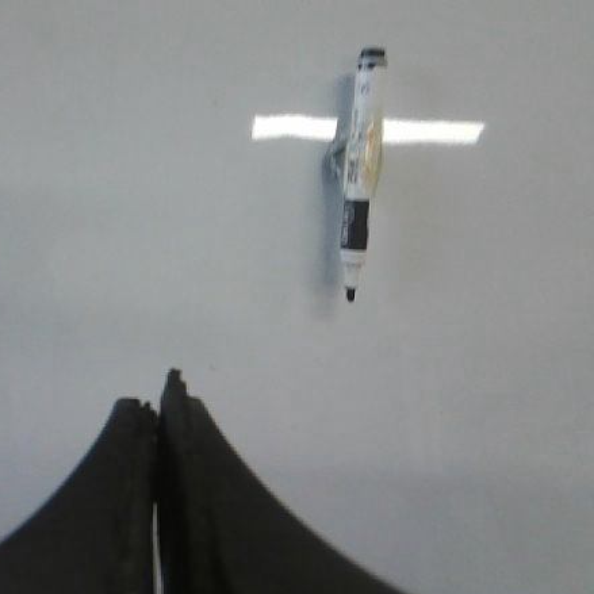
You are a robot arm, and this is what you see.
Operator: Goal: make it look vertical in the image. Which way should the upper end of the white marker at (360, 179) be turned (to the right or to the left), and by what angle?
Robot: turn it 6° to the left
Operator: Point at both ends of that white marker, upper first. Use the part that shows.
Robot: (375, 48) and (347, 300)
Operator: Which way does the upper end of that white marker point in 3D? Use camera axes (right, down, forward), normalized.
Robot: x=0.10, y=-0.99, z=-0.08
